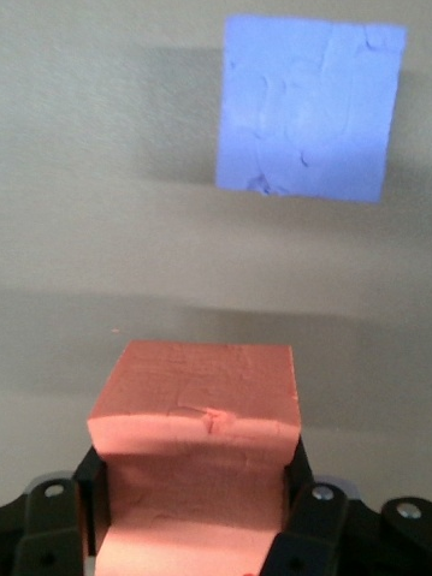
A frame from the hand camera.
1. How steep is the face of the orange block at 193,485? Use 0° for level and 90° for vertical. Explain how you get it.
Normal (right, down, forward): (-0.03, 0.24, -0.97)
Up: (-0.06, 0.28, -0.96)
Result: 3°
